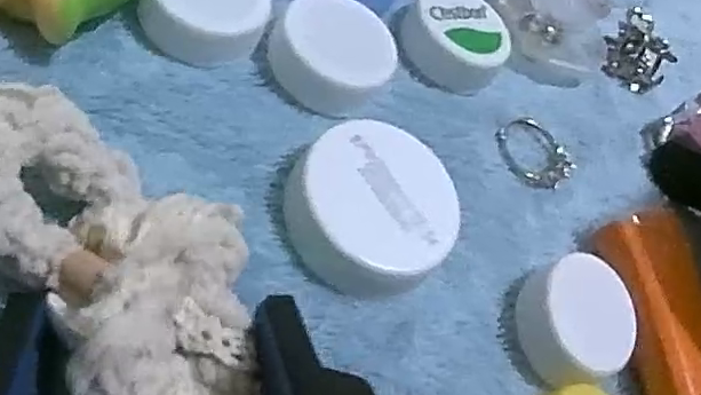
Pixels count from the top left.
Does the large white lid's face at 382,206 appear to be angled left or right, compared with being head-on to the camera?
right

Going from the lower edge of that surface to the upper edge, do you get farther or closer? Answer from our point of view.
farther

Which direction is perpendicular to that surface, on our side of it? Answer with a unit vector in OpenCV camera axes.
x=0.40, y=-0.47, z=-0.79

